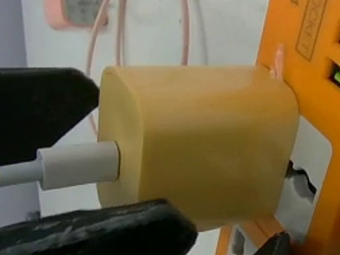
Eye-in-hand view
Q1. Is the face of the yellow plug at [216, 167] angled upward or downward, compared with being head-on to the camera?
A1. downward

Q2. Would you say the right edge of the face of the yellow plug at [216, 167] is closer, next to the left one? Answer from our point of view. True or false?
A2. false

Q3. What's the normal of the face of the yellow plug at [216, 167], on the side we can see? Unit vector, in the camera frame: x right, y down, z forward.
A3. x=0.37, y=0.37, z=-0.85

